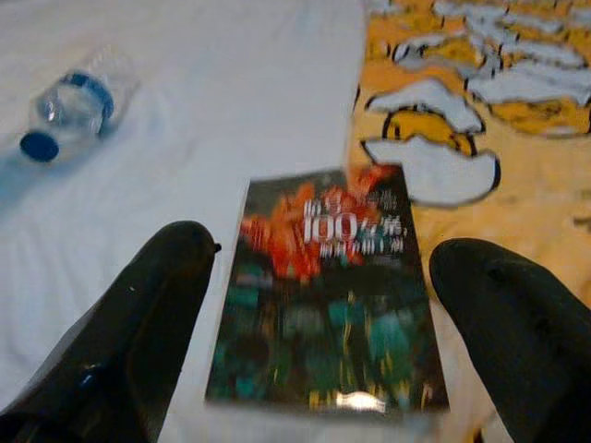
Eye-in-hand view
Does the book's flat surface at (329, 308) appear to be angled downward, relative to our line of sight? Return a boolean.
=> False
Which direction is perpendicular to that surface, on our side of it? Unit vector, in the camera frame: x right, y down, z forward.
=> x=-0.11, y=-0.67, z=-0.73
